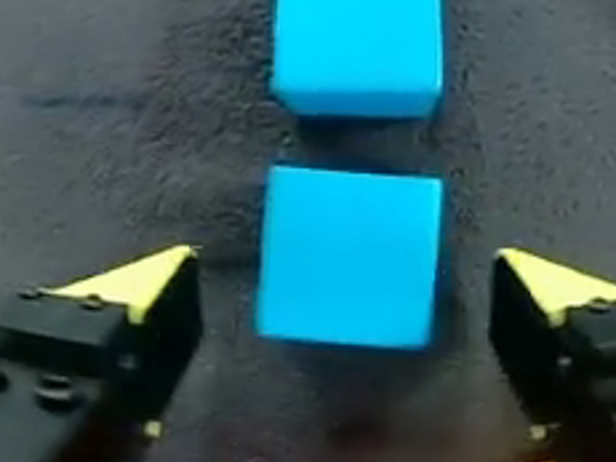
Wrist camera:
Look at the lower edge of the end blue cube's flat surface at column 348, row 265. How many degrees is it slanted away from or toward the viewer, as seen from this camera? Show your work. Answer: Normal (right, down, forward): [-0.11, 0.02, -0.99]
Result: 5 degrees away
